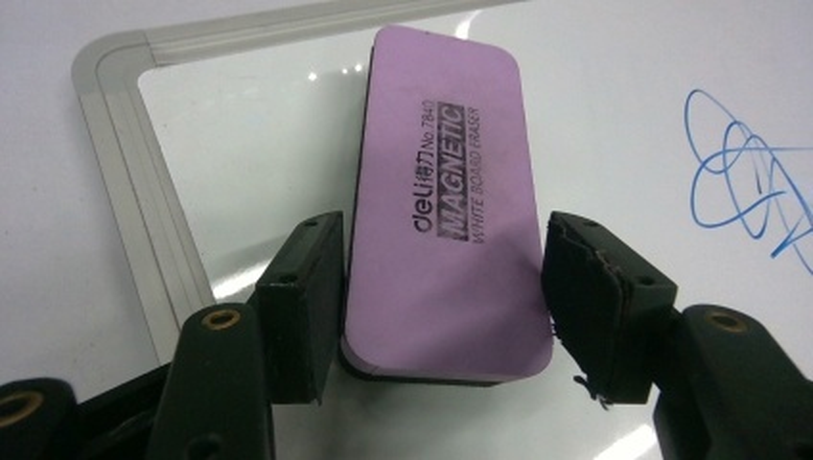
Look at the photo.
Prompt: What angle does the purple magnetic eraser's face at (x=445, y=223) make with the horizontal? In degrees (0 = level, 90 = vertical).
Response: 2 degrees.

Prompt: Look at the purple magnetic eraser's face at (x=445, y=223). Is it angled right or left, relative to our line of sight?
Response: Right.

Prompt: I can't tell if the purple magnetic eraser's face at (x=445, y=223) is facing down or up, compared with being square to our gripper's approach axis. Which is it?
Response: Up.

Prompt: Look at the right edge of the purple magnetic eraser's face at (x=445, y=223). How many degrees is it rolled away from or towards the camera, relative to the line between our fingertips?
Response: 12 degrees away from the camera.

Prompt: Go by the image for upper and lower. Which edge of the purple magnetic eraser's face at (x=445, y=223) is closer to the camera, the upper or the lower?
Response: The lower edge.

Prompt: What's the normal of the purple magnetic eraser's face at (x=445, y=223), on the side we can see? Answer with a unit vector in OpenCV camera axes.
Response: [0.21, -0.38, -0.90]

